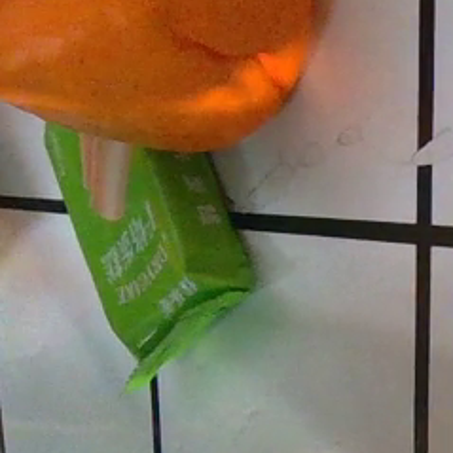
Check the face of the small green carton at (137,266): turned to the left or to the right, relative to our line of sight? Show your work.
Normal (right, down, forward): (-0.86, 0.04, -0.51)
Result: Left
